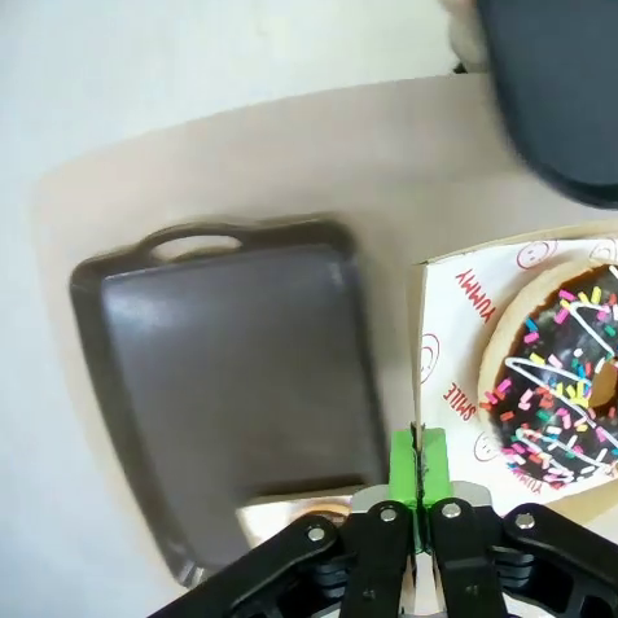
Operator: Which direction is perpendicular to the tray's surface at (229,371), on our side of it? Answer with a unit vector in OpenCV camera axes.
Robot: [-0.22, 0.22, -0.95]
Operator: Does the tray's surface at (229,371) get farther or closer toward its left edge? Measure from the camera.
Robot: farther
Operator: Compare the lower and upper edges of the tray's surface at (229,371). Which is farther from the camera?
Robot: lower
